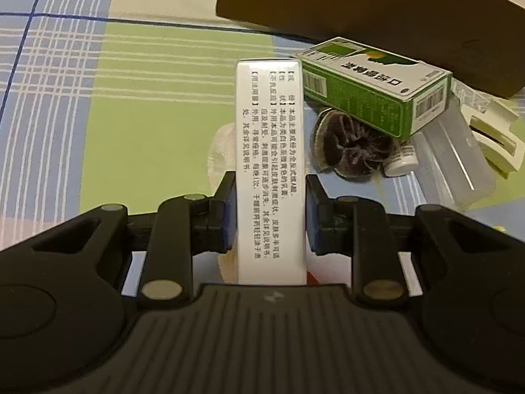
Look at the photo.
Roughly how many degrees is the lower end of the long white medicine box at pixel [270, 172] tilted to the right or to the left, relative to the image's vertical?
to the right by 1°
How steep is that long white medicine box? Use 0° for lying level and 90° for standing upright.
20°
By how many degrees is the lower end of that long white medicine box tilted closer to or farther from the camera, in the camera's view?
farther from the camera by 3°
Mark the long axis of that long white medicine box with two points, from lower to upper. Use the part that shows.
[271, 285] and [268, 59]
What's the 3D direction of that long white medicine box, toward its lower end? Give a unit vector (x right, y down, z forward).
x=0.01, y=0.99, z=0.11
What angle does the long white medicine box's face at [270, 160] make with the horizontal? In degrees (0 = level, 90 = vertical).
24°
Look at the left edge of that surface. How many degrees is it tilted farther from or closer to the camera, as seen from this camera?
closer to the camera by 1°
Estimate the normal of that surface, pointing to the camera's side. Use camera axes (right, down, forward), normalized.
x=0.00, y=0.10, z=-0.99
